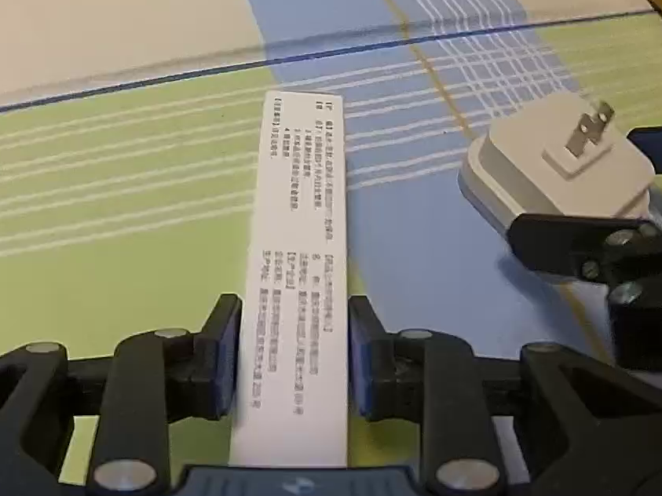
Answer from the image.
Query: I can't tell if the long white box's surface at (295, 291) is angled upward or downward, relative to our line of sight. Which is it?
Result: Upward.
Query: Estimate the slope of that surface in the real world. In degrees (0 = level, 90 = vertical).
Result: 4°.
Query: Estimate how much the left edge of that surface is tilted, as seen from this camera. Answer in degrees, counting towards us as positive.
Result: 2
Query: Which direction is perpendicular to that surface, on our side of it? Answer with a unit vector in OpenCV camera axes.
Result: x=0.08, y=-0.54, z=-0.84
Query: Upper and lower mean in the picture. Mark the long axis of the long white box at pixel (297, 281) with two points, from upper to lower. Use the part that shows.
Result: (306, 92) and (288, 469)
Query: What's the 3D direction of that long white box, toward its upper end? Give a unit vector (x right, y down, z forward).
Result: x=0.01, y=-0.84, z=0.54
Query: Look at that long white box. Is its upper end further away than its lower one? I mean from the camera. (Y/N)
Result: Y
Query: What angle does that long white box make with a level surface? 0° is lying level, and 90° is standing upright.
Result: 3°.
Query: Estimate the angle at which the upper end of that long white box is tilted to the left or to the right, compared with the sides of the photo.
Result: 3° to the right.
